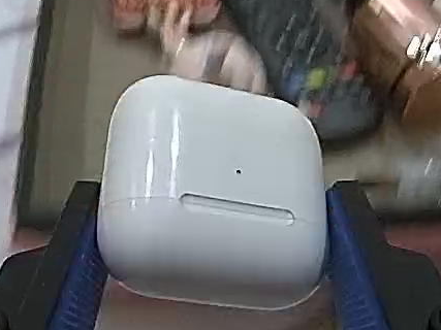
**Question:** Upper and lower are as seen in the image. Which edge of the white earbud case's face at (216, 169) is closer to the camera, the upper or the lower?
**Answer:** Lower

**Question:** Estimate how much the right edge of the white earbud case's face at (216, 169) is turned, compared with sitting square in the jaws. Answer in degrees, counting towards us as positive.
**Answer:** -12

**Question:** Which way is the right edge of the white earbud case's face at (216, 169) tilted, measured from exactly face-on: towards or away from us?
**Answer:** Away

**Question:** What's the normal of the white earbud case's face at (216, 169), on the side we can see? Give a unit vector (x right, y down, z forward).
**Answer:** (0.23, -0.57, -0.79)

